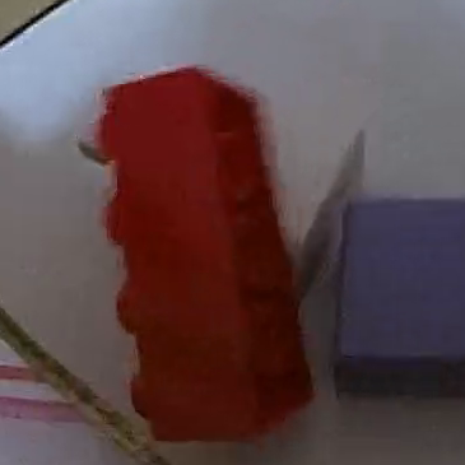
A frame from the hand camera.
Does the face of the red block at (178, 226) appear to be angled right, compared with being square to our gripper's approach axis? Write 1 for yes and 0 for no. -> 0
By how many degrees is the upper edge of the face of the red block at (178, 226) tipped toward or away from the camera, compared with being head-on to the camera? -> 2 degrees toward
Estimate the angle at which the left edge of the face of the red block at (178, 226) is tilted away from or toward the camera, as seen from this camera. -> 24 degrees away
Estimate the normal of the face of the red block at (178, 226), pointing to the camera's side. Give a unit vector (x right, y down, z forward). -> (-0.34, 0.04, -0.94)
